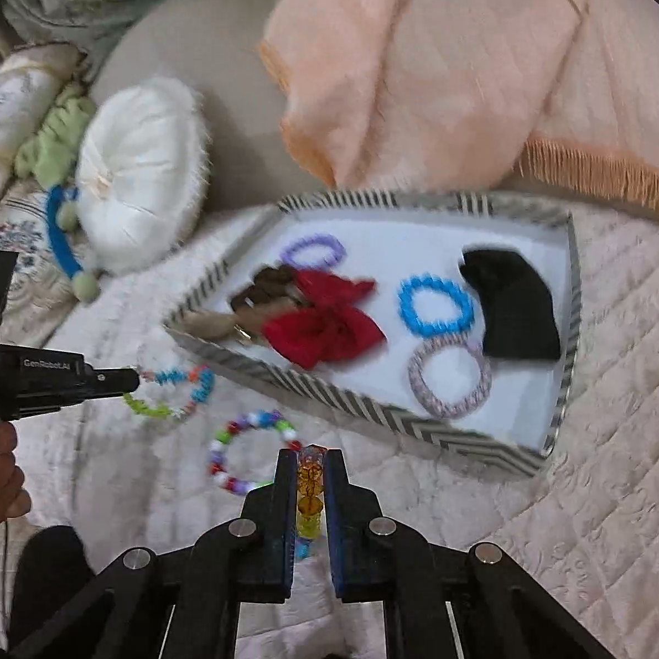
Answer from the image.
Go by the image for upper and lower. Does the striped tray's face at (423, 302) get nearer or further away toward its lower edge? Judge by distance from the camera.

nearer

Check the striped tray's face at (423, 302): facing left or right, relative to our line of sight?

left

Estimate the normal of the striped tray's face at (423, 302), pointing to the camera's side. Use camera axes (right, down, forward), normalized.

[-0.30, -0.67, -0.68]

